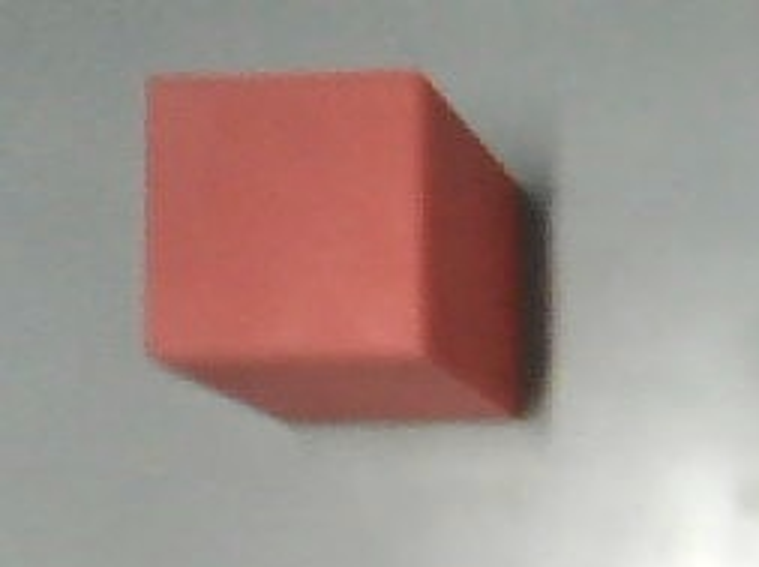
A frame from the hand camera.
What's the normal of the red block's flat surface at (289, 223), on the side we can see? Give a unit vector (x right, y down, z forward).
[-0.39, -0.33, -0.86]
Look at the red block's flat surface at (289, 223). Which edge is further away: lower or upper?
upper
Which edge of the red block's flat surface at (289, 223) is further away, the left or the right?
left
